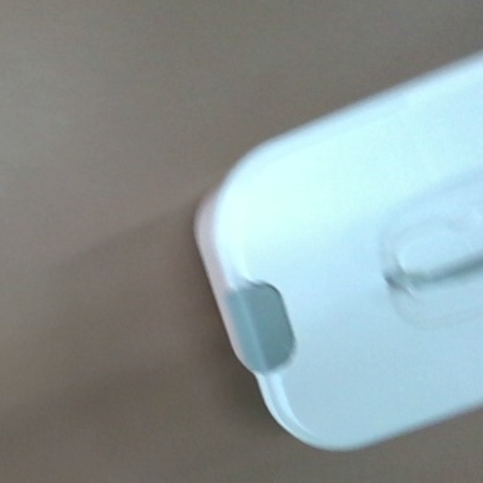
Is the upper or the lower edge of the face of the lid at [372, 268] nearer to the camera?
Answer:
the upper edge
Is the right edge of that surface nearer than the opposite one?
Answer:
no
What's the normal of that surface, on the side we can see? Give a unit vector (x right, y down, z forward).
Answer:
[0.36, 0.07, -0.93]
